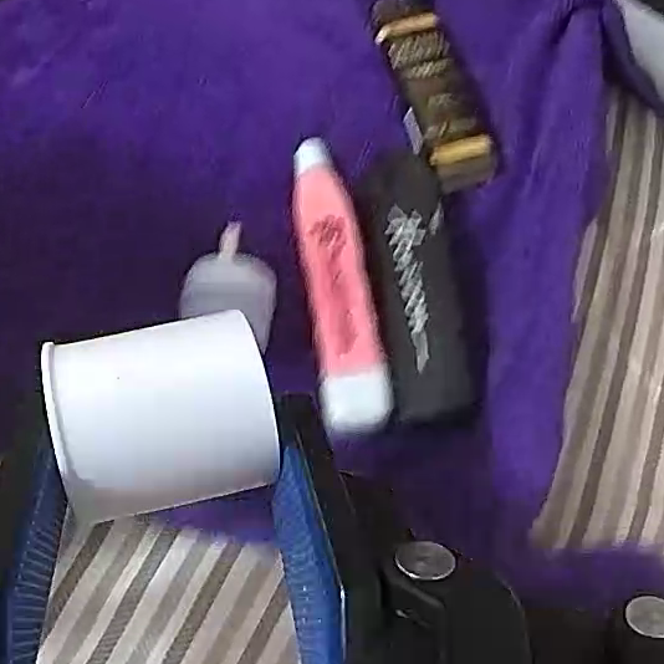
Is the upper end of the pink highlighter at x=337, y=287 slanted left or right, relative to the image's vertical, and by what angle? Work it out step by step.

Ends: upper x=310, y=139; lower x=361, y=435
Result: Left by 10°

